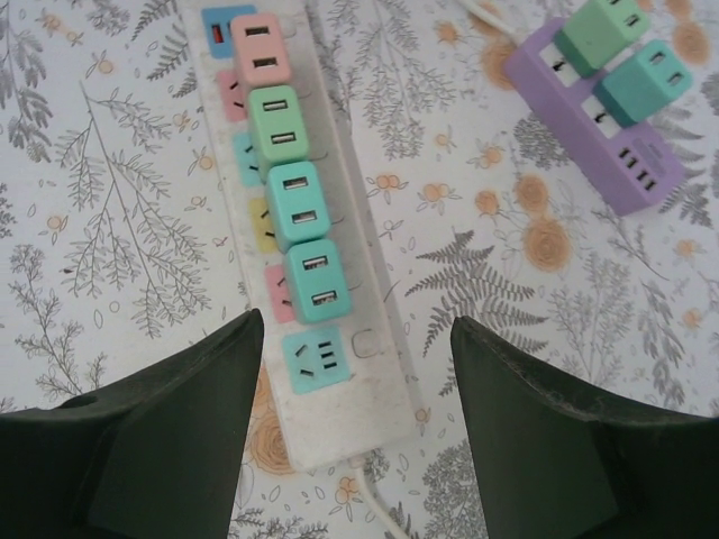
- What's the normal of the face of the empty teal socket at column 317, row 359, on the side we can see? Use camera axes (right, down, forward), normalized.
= [0.21, -0.14, -0.97]
